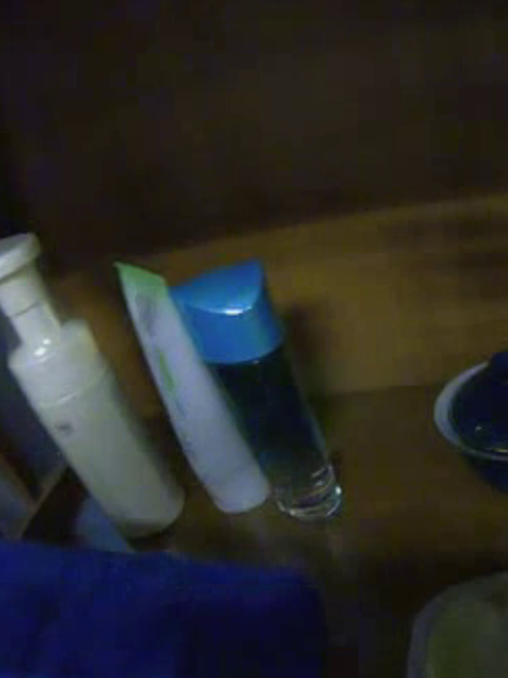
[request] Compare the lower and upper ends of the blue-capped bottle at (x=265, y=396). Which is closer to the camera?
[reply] Upper.
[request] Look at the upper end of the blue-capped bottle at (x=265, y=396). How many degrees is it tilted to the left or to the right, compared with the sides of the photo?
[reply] 24 deg left.
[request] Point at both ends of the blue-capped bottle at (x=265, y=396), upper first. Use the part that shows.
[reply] (x=213, y=271) and (x=324, y=519)
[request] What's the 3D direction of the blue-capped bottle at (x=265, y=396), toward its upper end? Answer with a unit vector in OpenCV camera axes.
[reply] x=-0.31, y=-0.83, z=-0.46
